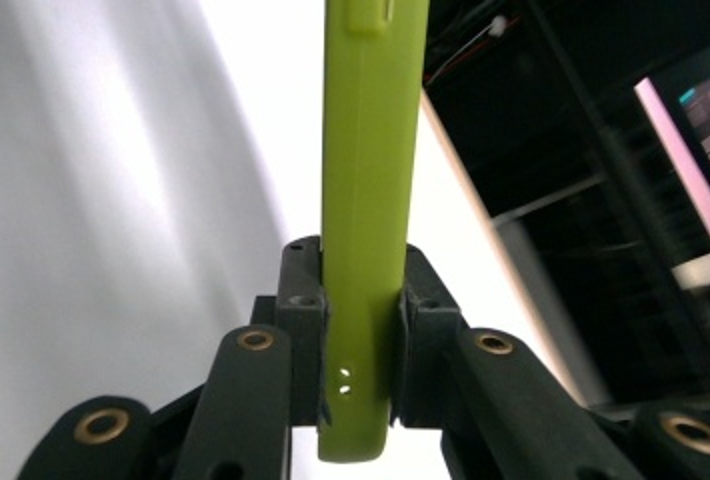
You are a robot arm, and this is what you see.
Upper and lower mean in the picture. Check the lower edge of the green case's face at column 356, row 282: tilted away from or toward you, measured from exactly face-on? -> away
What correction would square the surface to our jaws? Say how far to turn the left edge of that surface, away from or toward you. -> turn it 1° toward me
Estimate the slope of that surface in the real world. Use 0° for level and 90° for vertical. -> 61°
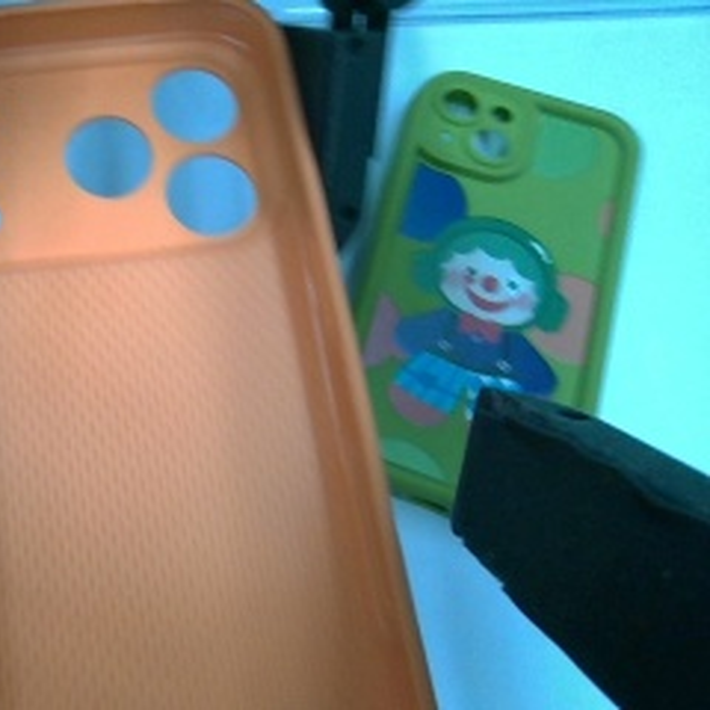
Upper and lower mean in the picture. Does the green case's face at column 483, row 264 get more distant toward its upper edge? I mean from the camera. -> yes
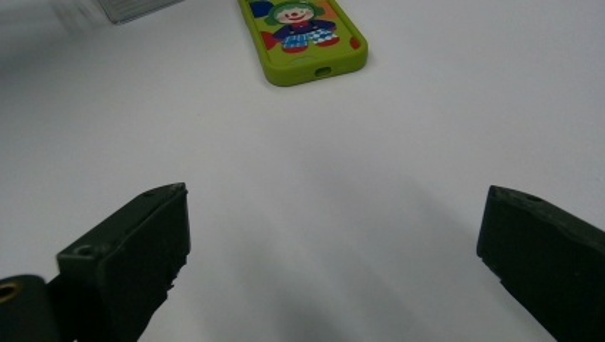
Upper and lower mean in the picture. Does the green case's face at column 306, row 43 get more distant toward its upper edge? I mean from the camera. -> yes
